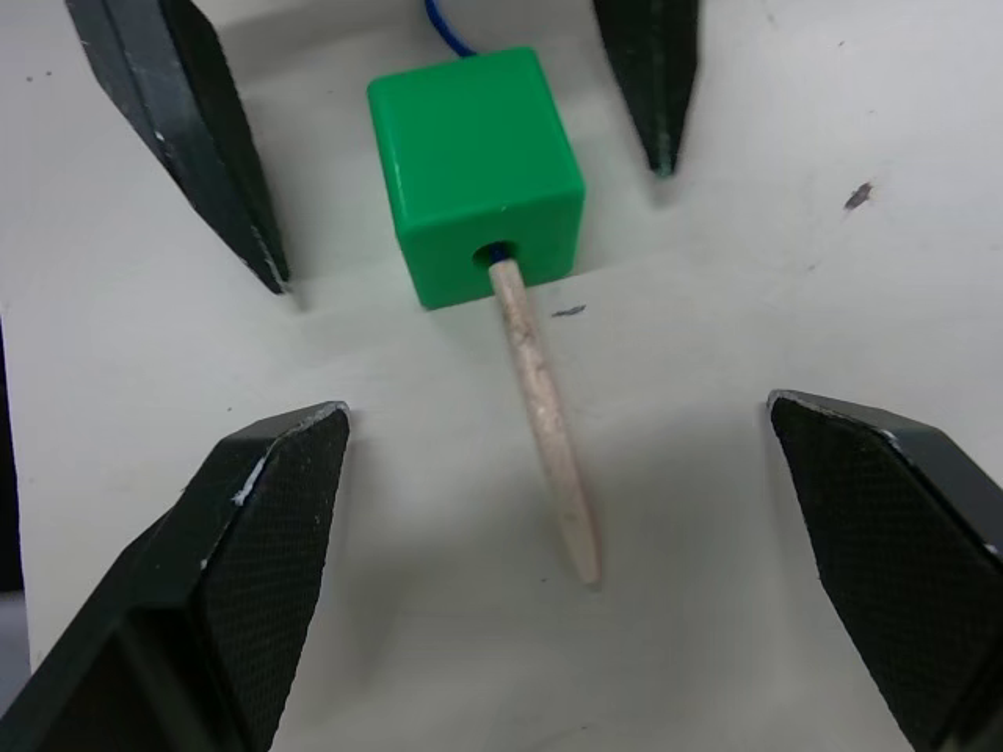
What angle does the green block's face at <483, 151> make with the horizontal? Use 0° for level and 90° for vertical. 2°.
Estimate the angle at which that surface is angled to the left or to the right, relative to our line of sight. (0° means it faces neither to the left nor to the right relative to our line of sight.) Left by 4°.
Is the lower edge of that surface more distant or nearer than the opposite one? Nearer.
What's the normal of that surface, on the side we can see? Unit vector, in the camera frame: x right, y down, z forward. [-0.03, -0.31, -0.95]
